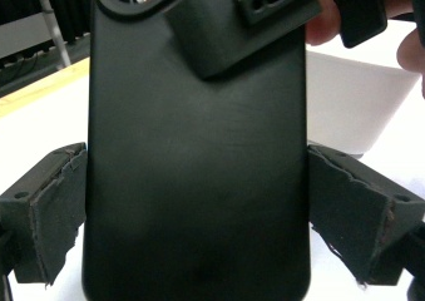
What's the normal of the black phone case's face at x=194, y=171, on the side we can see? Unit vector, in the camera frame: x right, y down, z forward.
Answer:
x=0.13, y=-0.07, z=-0.99
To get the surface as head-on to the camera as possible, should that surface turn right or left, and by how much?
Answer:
Turn it 4° left.
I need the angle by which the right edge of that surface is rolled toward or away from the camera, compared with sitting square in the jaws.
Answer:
1° toward.
